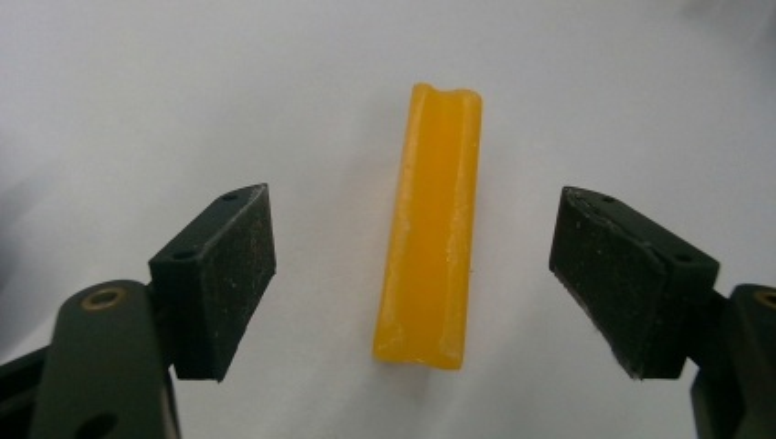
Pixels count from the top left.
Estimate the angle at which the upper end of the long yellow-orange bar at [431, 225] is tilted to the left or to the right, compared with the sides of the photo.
5° right
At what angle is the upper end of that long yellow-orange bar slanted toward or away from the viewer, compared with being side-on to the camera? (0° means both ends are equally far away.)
21° away
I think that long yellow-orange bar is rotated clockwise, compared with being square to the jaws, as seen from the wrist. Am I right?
yes
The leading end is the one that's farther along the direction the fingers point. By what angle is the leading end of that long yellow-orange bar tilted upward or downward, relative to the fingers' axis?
53° up
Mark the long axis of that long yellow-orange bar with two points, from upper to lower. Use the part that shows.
[443, 85] and [420, 366]
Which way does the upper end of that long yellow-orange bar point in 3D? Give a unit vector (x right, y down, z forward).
[0.11, -0.94, 0.33]
